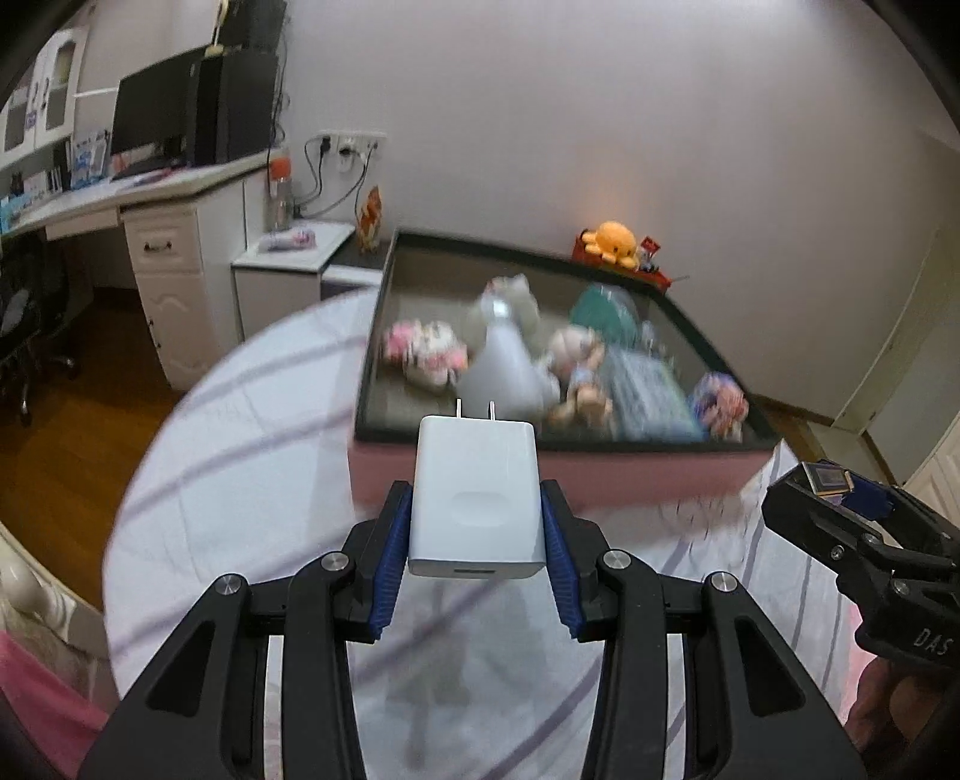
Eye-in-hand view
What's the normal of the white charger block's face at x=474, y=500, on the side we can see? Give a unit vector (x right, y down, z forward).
(0.15, -0.62, -0.77)
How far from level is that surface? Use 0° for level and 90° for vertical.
9 degrees
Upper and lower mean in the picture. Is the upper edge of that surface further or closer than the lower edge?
further
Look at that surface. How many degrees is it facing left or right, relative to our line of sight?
right by 9 degrees
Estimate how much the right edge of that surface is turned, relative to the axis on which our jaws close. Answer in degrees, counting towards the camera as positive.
-7
